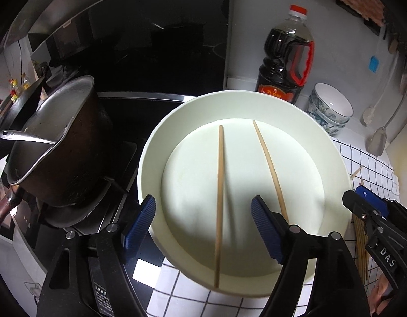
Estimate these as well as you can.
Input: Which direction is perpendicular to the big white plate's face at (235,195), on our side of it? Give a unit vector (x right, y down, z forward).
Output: x=0.02, y=-0.54, z=-0.84
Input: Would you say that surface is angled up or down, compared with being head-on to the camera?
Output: up
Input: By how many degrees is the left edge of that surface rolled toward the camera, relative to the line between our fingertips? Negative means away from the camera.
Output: 0
